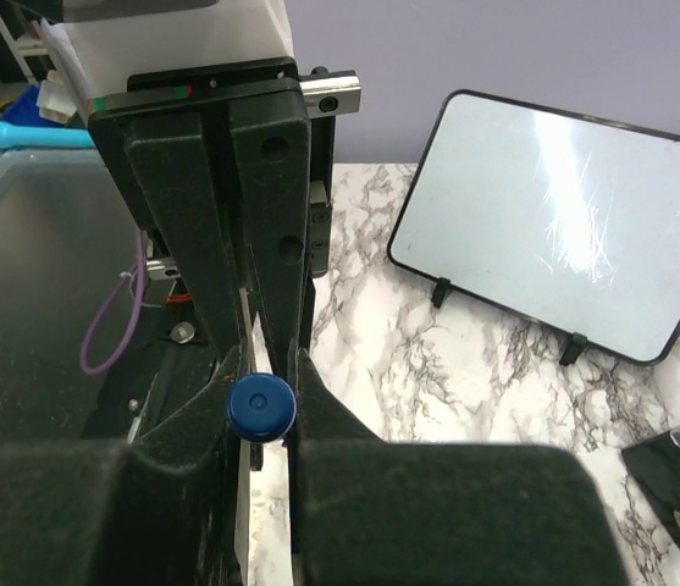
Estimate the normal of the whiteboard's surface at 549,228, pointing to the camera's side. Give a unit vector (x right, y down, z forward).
x=-0.42, y=0.03, z=-0.91

